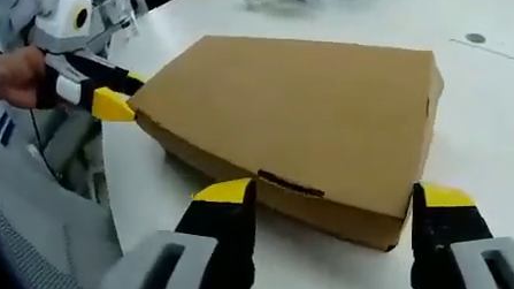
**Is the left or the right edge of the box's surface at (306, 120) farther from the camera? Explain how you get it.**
Normal (right, down, forward): (-0.36, -0.60, -0.72)
Result: The left edge.

